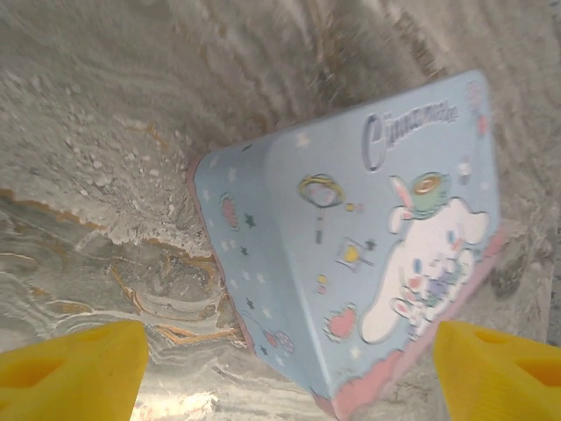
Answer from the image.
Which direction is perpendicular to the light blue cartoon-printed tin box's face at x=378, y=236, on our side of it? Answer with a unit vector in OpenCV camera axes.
[0.60, 0.05, -0.80]

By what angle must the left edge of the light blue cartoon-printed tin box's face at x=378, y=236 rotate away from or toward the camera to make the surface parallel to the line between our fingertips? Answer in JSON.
{"turn": "away", "degrees": 38}

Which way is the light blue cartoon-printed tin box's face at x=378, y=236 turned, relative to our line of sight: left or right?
Right.

